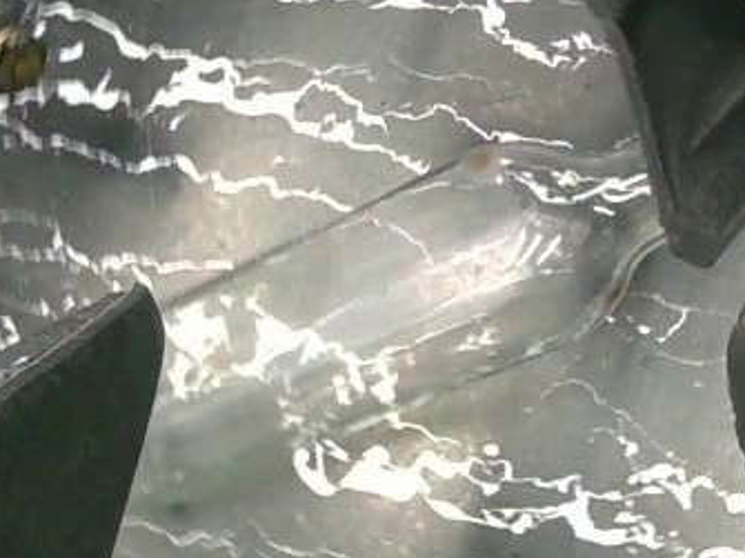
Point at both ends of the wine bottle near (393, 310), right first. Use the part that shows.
(655, 182) and (115, 444)
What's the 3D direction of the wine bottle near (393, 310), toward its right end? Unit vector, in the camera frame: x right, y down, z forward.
x=0.90, y=-0.43, z=-0.08
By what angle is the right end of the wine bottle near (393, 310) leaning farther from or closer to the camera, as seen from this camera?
closer to the camera by 5°
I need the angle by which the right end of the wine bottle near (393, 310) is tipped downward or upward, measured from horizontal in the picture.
upward by 26°
